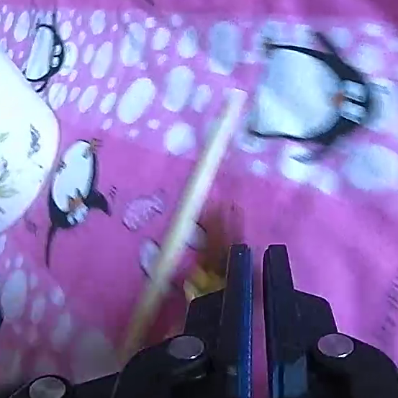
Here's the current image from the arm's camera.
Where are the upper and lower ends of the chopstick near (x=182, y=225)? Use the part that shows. (x=240, y=89) and (x=126, y=360)
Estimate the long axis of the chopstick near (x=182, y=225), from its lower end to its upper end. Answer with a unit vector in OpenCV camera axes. (0.38, -0.89, 0.25)
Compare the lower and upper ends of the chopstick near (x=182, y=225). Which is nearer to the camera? Lower
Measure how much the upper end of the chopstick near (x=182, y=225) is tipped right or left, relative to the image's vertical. Right by 23°
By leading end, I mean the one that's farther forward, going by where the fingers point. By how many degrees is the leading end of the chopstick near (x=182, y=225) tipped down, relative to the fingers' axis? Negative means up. -50
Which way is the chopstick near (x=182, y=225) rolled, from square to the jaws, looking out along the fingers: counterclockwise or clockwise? Clockwise
